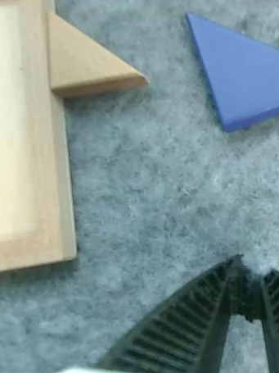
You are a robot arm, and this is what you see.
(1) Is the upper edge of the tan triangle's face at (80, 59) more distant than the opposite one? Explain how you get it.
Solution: Normal (right, down, forward): (-0.36, -0.19, -0.91)
Result: Yes.
